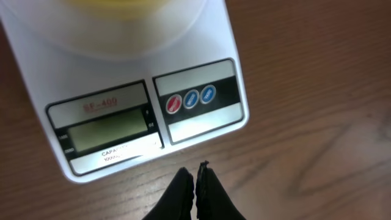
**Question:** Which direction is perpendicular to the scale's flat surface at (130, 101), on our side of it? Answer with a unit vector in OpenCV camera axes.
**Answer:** (0.27, 0.14, -0.95)

